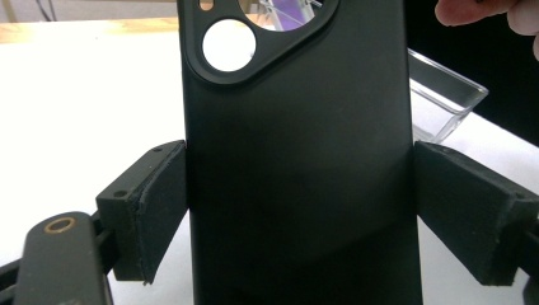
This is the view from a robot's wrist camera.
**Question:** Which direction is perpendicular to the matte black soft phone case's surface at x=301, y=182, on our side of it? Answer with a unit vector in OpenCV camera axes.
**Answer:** x=-0.10, y=-0.06, z=-0.99

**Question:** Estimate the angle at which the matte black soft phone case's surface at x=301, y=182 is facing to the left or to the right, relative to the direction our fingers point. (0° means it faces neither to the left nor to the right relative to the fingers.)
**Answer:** 6° left

